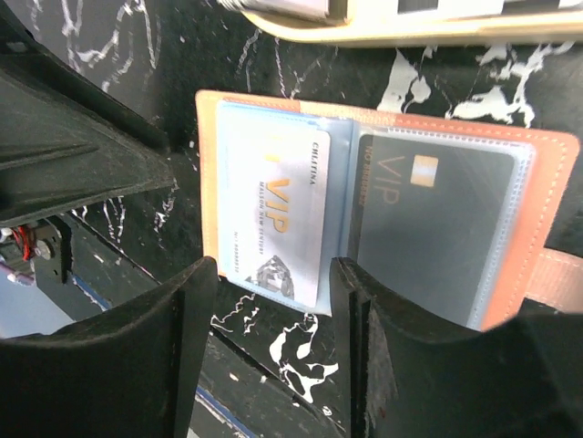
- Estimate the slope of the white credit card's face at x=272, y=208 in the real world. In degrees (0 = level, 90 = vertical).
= 1 deg
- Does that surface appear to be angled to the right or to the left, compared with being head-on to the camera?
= left
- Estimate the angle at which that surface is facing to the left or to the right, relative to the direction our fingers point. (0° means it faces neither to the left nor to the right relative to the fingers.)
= 35 deg left
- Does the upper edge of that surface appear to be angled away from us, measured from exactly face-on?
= no
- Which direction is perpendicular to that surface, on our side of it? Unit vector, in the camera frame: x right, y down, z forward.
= x=-0.51, y=0.32, z=-0.80
